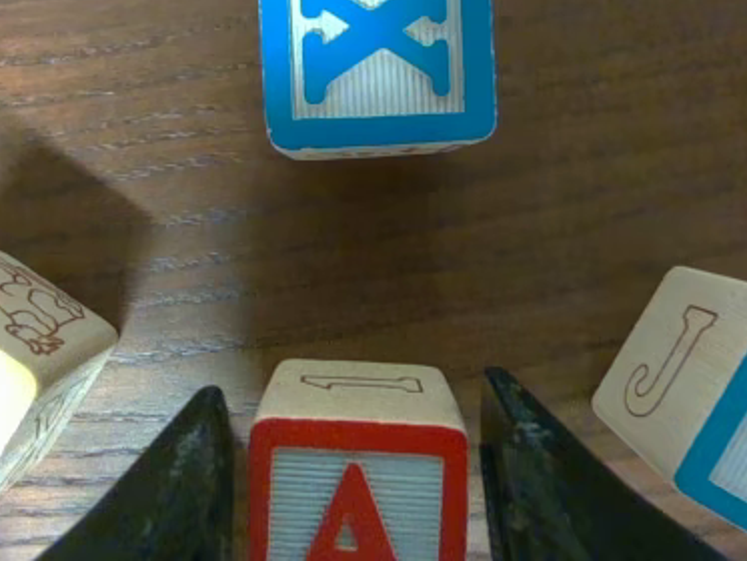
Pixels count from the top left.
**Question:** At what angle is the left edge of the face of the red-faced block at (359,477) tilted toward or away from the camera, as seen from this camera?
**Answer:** 2° toward the camera

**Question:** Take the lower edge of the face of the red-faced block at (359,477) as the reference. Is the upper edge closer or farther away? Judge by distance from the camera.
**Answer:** closer

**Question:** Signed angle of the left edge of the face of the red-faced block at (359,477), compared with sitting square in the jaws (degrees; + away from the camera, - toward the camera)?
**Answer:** 0

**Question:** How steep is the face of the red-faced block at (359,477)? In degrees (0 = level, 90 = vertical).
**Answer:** 2°

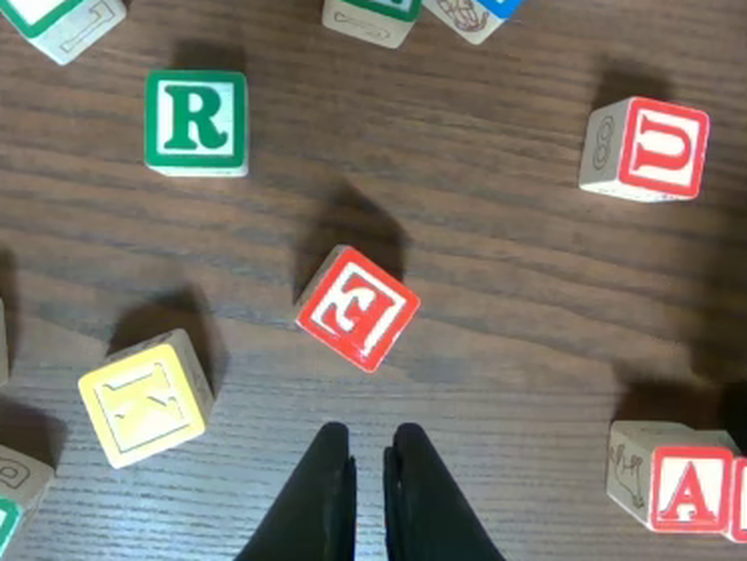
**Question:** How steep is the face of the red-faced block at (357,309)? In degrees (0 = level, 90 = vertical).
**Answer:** 1°

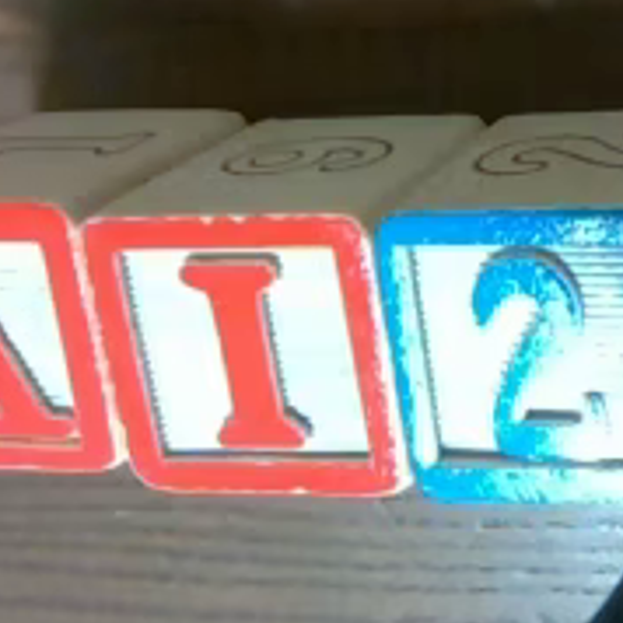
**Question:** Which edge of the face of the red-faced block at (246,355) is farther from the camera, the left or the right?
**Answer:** the left edge

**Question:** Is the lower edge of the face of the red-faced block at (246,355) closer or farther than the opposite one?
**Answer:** farther

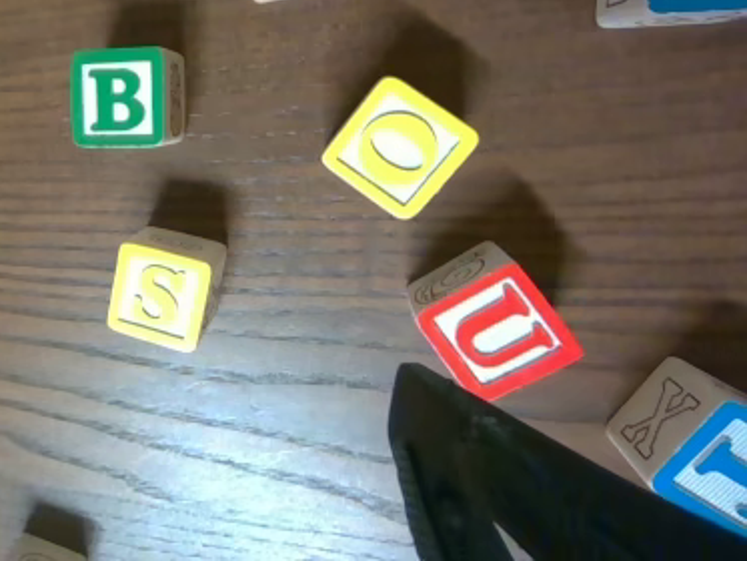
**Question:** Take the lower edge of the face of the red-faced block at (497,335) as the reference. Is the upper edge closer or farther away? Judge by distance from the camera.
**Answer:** closer

